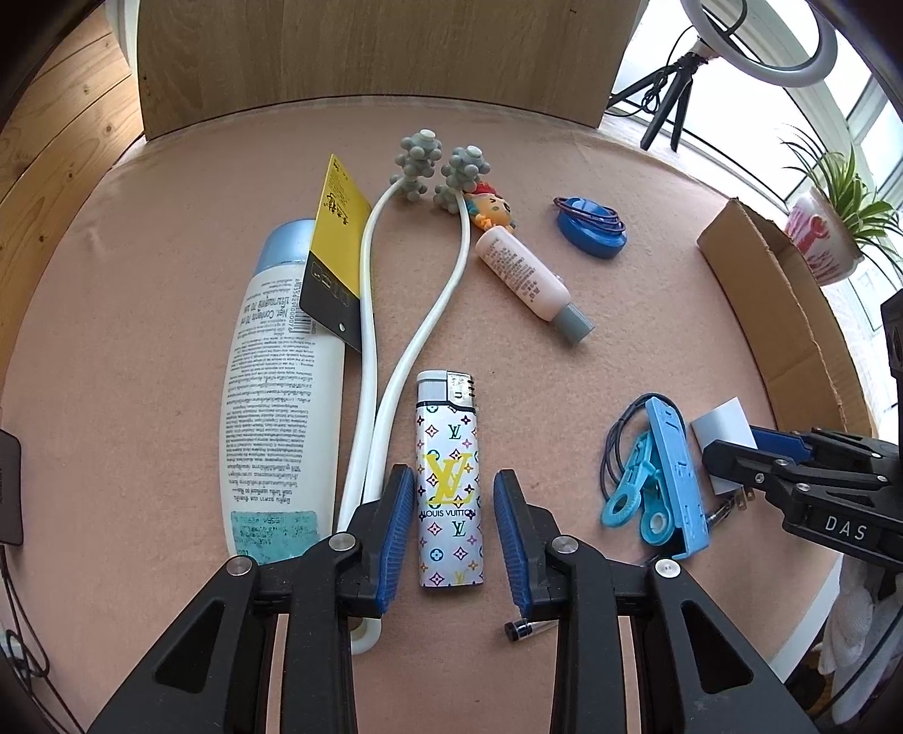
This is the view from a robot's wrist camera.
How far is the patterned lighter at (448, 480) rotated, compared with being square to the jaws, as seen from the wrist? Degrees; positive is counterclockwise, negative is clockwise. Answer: 1
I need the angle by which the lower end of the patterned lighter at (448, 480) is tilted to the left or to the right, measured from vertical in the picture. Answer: 1 degree to the right
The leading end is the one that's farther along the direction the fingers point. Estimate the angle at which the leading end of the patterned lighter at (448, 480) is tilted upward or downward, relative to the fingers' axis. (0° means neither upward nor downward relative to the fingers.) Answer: 53 degrees upward
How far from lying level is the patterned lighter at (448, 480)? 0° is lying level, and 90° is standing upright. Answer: 2 degrees
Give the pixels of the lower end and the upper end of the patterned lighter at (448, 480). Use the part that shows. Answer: (449, 588) and (447, 371)
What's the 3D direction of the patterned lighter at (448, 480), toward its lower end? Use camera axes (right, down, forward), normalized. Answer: [0.01, 0.91, -0.41]
